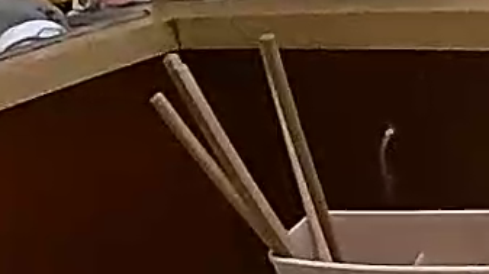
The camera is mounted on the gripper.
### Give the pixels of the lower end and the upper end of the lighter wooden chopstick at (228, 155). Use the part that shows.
(292, 253) and (168, 54)

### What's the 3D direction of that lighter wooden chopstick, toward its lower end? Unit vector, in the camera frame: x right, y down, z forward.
(0.52, 0.83, 0.21)

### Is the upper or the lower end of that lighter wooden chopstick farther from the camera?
the lower end

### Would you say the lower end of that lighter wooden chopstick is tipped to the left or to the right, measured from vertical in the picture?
to the right

